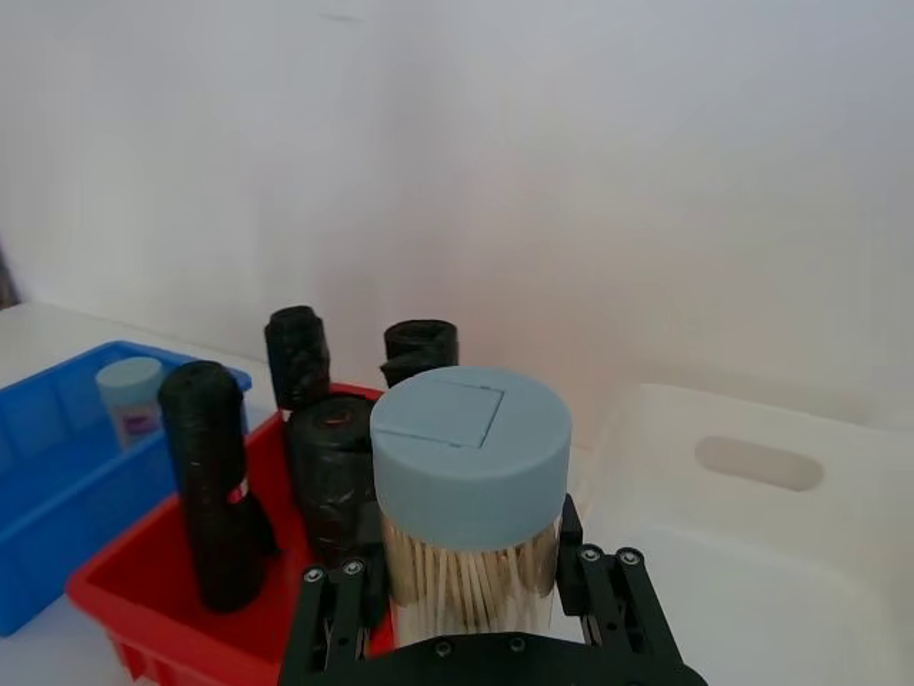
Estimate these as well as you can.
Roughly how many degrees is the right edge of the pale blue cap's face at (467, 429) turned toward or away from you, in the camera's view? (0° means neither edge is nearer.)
0°
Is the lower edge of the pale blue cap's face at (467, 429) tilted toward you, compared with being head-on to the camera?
yes
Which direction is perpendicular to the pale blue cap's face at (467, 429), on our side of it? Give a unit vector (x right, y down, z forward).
x=-0.02, y=-0.88, z=-0.48
